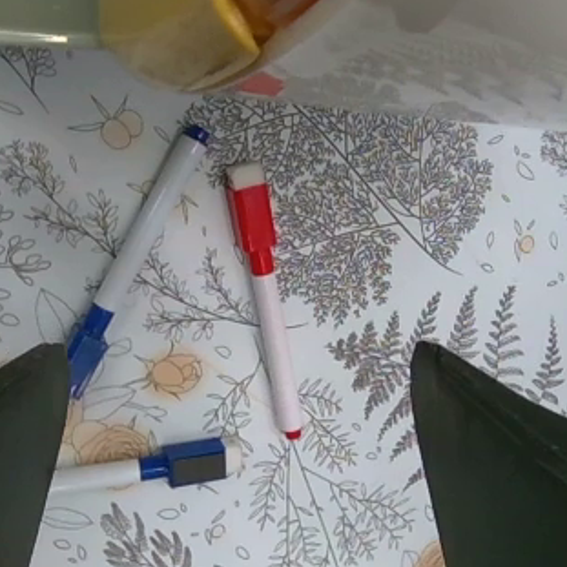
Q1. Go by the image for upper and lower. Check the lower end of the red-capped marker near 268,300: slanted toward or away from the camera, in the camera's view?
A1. Away from the camera

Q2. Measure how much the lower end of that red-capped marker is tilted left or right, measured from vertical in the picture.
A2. 10° right

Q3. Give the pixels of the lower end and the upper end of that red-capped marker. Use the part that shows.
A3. 292,439 and 244,163

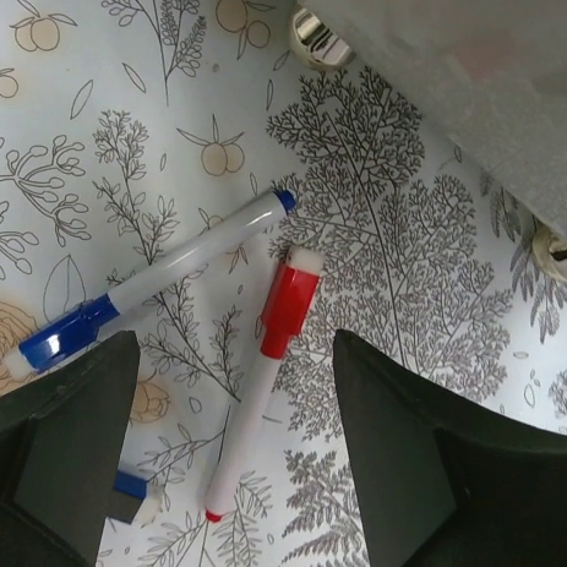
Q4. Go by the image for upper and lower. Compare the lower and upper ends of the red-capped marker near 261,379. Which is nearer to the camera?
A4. The upper end

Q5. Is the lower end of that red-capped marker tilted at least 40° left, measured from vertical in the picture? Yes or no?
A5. No

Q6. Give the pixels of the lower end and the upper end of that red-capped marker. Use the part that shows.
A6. 212,522 and 306,249

